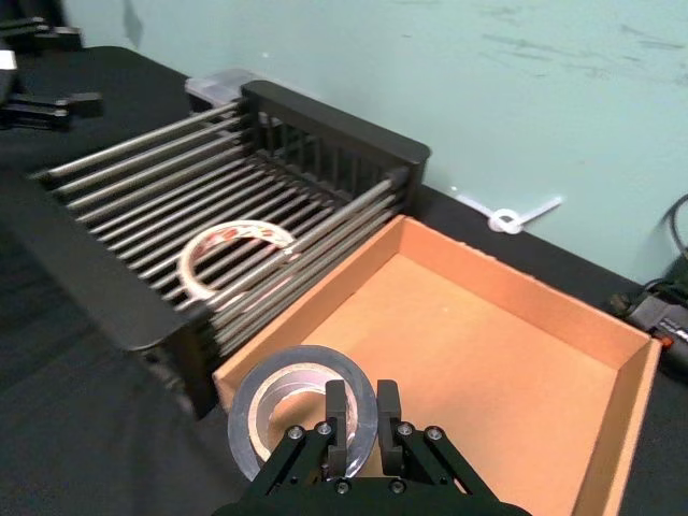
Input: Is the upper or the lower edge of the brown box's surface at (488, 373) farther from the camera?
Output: upper
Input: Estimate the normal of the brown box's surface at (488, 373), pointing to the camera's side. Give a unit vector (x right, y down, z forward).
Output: [0.03, -0.73, -0.68]
